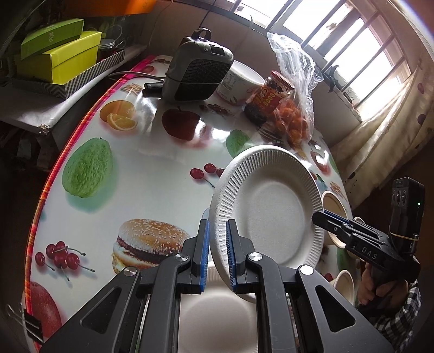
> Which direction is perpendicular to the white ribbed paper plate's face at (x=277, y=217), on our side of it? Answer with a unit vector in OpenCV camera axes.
x=0.43, y=-0.33, z=-0.84
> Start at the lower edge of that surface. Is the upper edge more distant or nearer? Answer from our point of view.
More distant
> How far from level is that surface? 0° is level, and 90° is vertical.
10 degrees
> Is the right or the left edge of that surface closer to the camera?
Left
